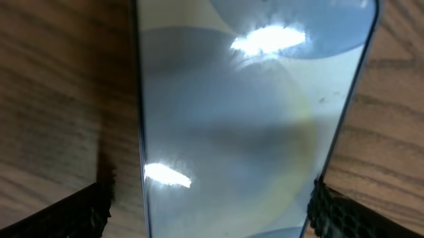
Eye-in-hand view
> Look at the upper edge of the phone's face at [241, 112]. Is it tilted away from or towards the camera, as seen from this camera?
Towards
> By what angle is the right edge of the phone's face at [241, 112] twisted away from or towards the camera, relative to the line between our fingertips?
4 degrees away
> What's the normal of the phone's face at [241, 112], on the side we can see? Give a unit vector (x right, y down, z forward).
[0.07, 0.38, -0.92]
